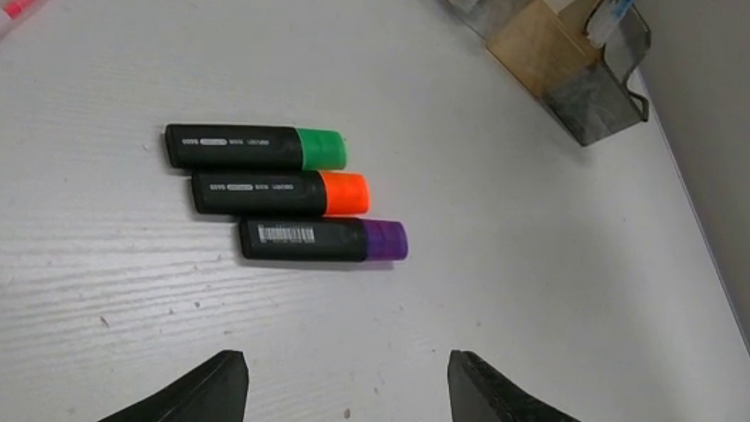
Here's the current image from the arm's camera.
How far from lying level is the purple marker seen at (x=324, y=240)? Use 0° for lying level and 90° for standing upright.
4°.
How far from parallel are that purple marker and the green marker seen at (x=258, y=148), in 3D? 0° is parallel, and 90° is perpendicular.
5°.
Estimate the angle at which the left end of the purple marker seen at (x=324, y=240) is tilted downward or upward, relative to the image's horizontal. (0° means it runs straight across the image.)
0°.
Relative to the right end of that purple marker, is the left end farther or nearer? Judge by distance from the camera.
Nearer.
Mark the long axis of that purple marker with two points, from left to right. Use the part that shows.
(x=239, y=240) and (x=407, y=241)
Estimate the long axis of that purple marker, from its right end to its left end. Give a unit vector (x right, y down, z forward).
(-0.83, -0.04, -0.56)
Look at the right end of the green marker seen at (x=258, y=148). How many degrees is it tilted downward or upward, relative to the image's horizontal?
Downward by 1°.
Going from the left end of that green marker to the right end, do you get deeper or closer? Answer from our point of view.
Deeper.
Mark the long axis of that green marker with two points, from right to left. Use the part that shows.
(x=346, y=149) and (x=165, y=147)
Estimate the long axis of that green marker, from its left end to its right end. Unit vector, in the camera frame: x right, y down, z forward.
(0.81, -0.05, 0.59)
